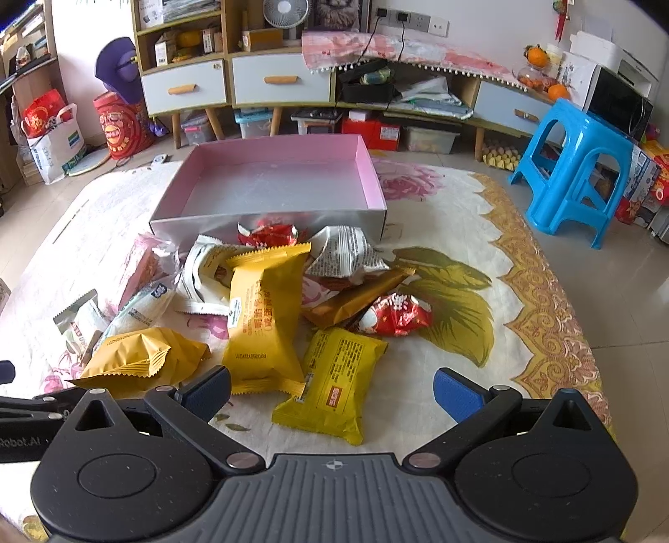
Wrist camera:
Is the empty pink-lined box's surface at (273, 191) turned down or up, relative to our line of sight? up
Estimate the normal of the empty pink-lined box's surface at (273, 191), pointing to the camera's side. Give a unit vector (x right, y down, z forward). [0.05, -0.65, -0.75]
